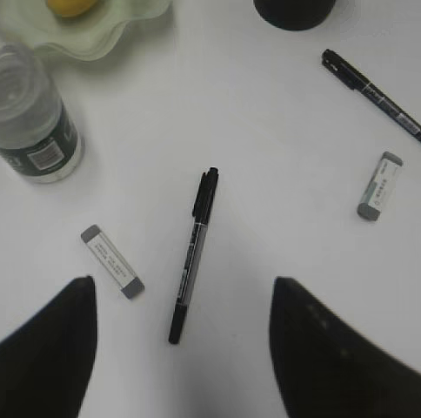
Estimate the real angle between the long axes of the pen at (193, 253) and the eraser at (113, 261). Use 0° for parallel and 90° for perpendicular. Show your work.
Ends: lower (174, 344); upper (212, 167)
Axis, upper to lower (right, down, forward): [-0.20, 0.95, -0.25]
Other ends: upper (87, 229); lower (138, 293)
Other axis, lower to upper: [-0.66, -0.73, 0.15]
Result: 53 degrees
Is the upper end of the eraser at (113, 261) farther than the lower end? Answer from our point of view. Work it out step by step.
Ends: upper (87, 229); lower (138, 293)
Axis, lower to upper (right, down, forward): [-0.66, -0.73, 0.15]
Result: yes
